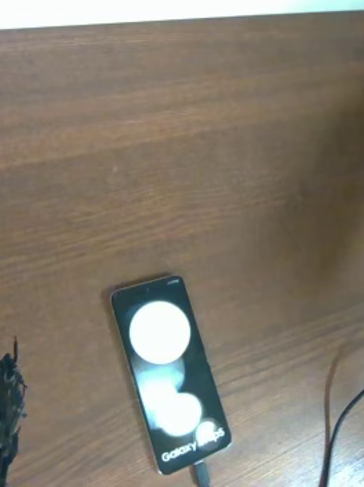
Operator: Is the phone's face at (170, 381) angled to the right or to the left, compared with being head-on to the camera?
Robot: right
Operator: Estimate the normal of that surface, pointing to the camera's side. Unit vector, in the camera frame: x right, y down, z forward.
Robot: [0.26, -0.27, -0.93]
